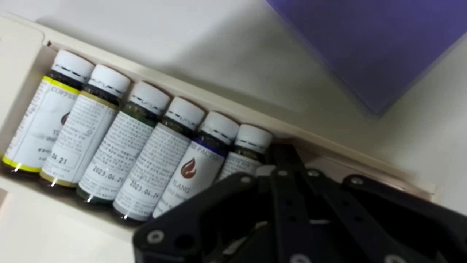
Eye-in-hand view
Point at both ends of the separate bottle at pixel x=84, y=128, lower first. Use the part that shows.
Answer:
x=53, y=192 and x=112, y=69
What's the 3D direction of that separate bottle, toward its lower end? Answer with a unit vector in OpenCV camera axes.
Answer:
(-0.39, 0.92, -0.10)
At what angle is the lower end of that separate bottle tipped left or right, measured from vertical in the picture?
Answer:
26 degrees left
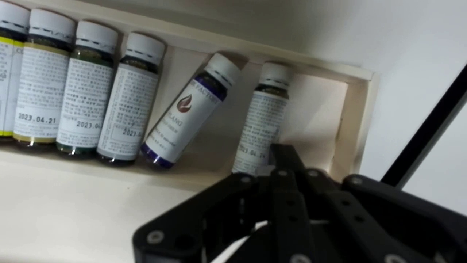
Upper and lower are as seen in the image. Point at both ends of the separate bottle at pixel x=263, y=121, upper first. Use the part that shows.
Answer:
x=281, y=65 and x=245, y=176
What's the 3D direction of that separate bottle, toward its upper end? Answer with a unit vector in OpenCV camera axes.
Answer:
(0.30, -0.95, -0.08)
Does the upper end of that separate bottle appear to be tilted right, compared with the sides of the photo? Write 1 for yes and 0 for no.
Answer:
1
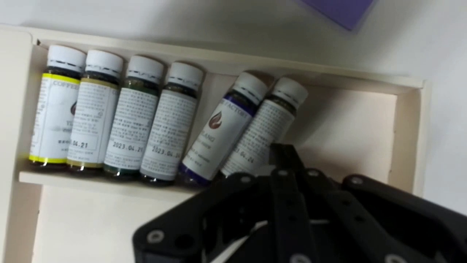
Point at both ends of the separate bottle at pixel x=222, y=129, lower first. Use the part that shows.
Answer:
x=189, y=183 and x=254, y=76
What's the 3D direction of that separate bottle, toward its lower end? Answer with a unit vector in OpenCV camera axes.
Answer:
(-0.52, 0.85, -0.03)
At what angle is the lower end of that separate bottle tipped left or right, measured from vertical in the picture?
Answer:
31 degrees left
